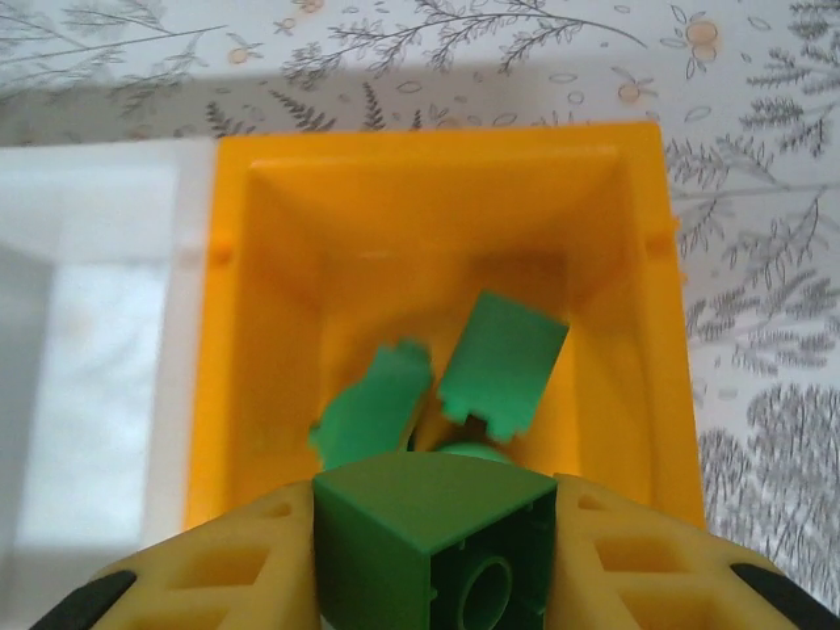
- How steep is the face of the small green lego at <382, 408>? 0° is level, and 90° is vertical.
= 18 degrees
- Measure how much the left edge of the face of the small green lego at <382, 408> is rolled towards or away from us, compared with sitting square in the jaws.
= away by 22 degrees
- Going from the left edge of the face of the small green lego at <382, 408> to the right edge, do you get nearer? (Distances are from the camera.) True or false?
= true
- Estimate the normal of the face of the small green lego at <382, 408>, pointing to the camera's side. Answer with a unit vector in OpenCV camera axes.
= (-0.39, -0.19, -0.90)
